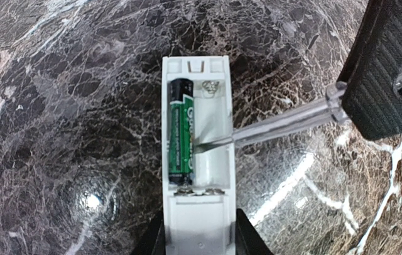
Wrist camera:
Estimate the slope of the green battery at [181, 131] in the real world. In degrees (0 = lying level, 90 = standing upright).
5°
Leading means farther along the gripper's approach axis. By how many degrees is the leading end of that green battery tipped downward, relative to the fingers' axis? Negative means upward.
-48
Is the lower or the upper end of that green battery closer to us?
The lower end
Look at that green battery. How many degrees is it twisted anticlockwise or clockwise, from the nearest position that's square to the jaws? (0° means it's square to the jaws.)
0°
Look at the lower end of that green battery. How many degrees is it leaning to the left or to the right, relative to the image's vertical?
0°
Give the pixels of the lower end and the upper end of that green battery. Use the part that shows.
[181, 185] and [181, 78]
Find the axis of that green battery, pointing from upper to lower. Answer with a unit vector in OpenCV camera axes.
(0.02, 0.98, -0.21)
